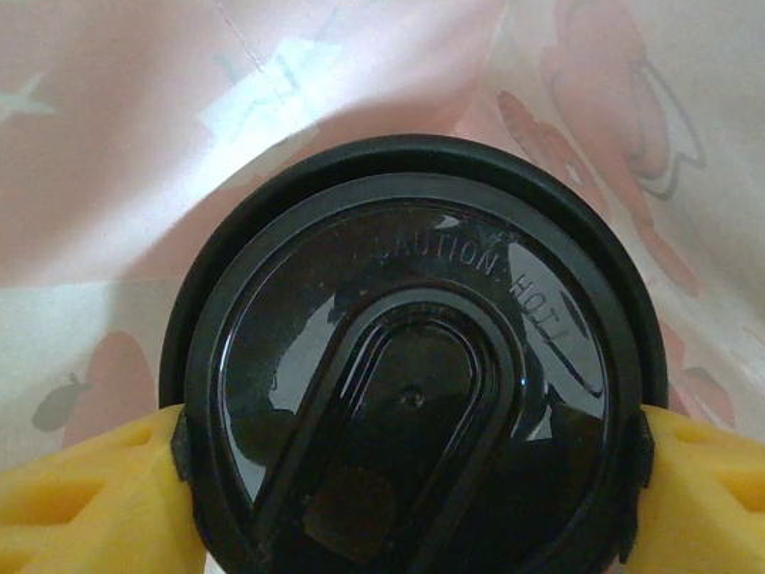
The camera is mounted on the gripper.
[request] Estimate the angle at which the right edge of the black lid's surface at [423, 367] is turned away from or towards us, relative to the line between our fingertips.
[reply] Away from us by 2°
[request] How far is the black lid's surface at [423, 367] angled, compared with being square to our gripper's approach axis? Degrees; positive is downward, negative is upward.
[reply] -36
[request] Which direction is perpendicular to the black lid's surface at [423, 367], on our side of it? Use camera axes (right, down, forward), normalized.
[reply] (-0.01, -0.08, -1.00)
